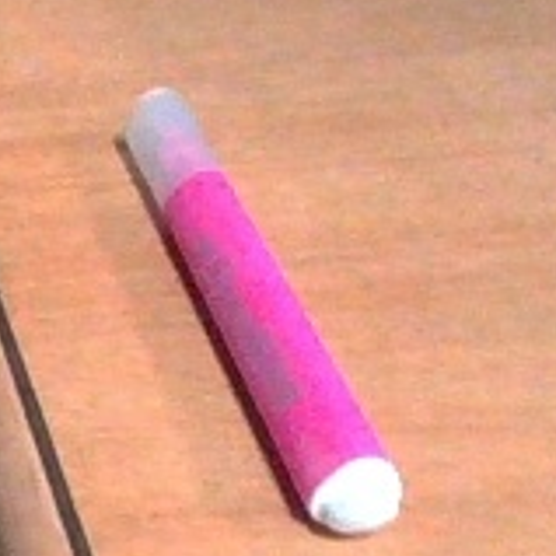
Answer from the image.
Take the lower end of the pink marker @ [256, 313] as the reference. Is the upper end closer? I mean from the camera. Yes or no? no
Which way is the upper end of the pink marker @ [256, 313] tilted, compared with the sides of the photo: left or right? left
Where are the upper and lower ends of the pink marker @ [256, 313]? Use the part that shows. [137, 99] and [374, 529]
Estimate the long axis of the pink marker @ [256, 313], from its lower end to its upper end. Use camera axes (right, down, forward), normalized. (-0.33, -0.56, 0.76)
